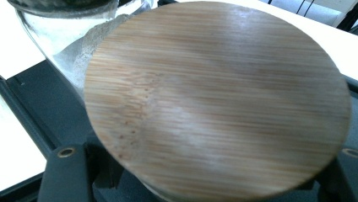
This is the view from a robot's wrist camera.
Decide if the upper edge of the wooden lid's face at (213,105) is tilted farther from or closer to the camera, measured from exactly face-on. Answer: farther
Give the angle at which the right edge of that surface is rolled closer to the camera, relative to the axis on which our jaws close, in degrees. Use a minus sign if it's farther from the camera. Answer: 1
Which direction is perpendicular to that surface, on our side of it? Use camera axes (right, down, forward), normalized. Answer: (-0.01, -0.56, -0.83)
